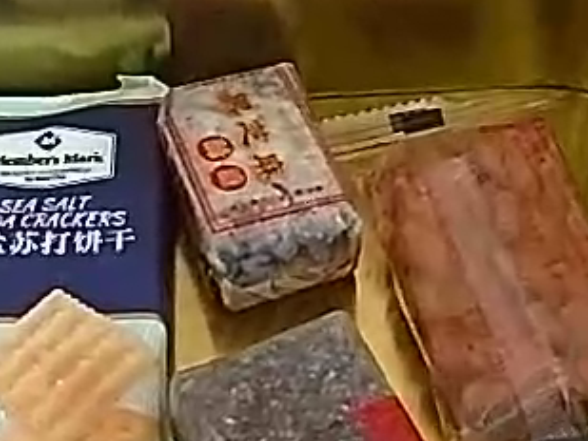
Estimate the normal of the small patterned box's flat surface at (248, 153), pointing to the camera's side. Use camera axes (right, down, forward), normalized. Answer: (0.03, -0.65, -0.76)
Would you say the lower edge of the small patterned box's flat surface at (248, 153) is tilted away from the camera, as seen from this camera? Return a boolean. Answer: false
